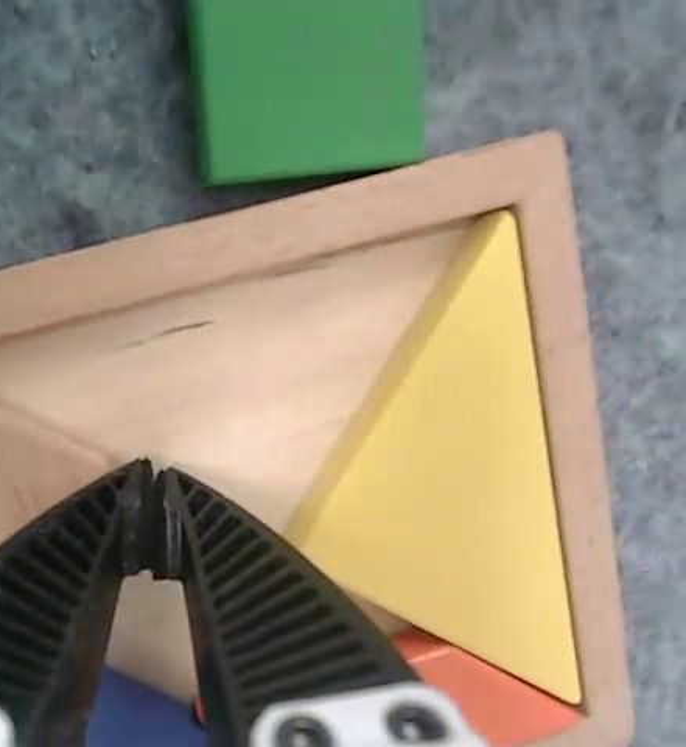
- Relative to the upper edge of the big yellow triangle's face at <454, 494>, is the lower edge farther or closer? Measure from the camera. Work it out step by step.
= Normal (right, down, forward): (0.35, 0.16, -0.92)
Result: farther
